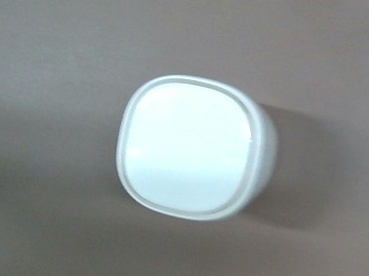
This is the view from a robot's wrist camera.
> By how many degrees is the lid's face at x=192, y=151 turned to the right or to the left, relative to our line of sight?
to the left by 20°
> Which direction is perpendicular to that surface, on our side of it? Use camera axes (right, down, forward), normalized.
[-0.36, 0.00, -0.93]
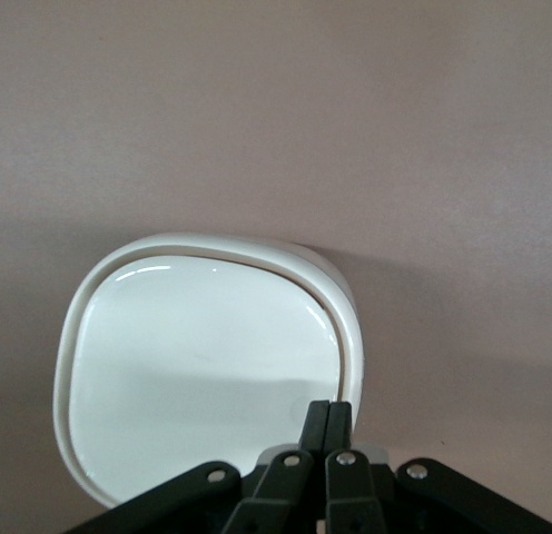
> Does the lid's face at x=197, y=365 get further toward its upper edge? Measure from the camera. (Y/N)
N
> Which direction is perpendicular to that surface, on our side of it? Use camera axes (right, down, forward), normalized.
[-0.19, 0.17, -0.97]
